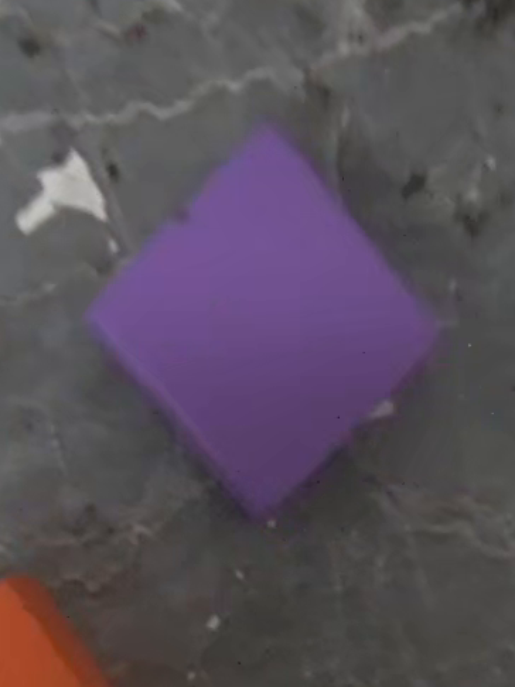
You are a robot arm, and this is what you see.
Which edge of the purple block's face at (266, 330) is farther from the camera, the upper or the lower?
upper

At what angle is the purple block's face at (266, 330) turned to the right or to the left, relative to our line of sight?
1 degree right

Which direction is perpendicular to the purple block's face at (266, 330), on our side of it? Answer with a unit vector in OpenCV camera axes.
x=0.01, y=-0.20, z=-0.98

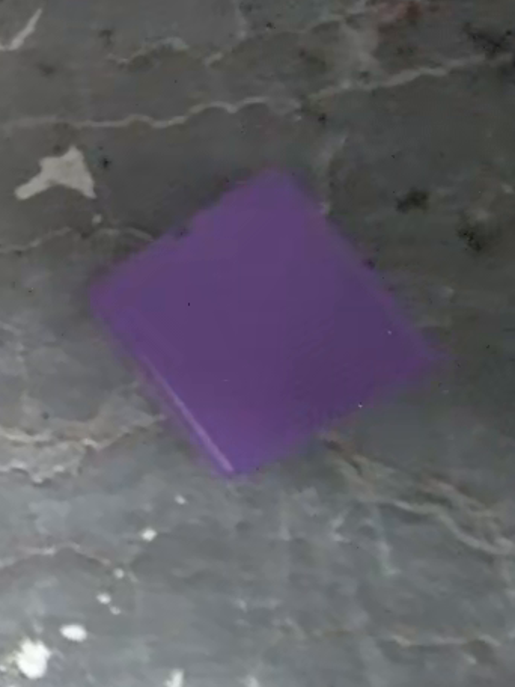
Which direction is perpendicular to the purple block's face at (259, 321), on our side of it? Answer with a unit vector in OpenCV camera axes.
x=0.17, y=0.04, z=-0.98

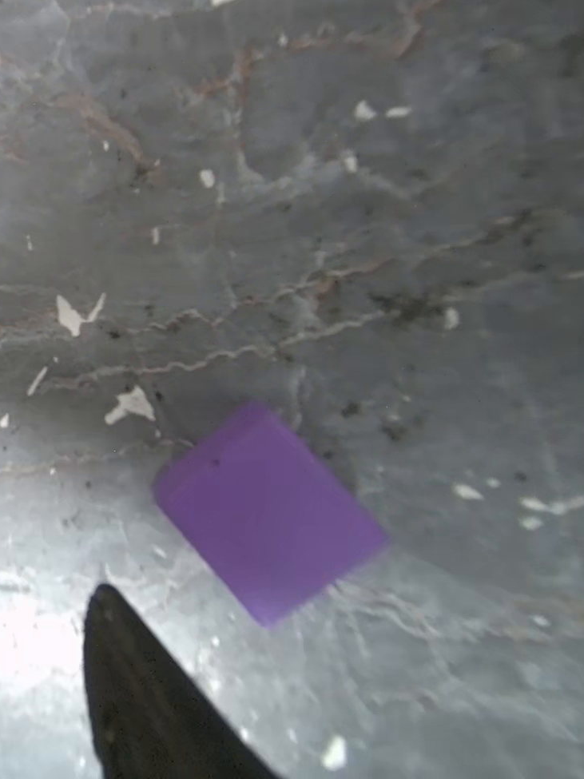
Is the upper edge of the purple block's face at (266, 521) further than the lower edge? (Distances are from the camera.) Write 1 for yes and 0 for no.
0

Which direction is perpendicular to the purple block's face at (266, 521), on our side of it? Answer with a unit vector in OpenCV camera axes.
x=0.27, y=0.15, z=-0.95

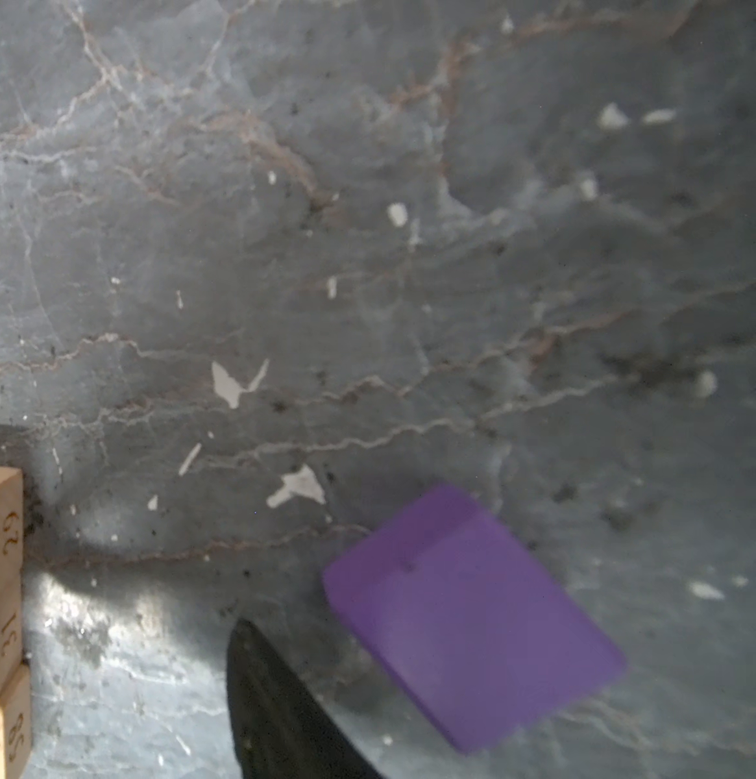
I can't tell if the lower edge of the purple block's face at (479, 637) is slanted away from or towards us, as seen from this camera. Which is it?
away

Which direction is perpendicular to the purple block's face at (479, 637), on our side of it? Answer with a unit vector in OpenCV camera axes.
x=0.26, y=0.12, z=-0.96

